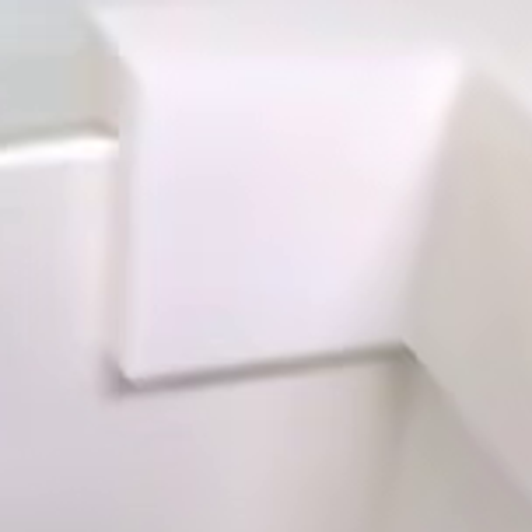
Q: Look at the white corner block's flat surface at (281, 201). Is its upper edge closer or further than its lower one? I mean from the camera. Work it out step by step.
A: Normal (right, down, forward): [0.15, 0.63, -0.76]
Result: closer
